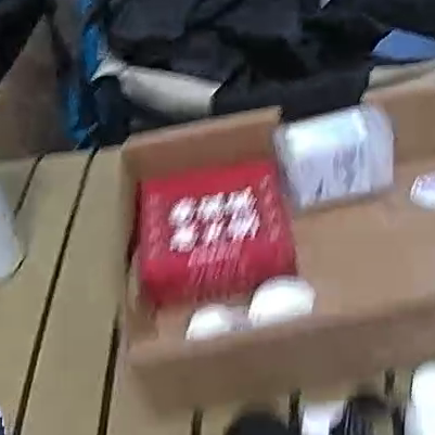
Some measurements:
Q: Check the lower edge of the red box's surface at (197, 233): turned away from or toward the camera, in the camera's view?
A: Toward the camera
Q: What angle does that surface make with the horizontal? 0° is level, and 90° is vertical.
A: 1 degree
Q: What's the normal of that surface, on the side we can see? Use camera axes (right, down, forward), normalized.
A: [-0.14, -0.75, -0.64]
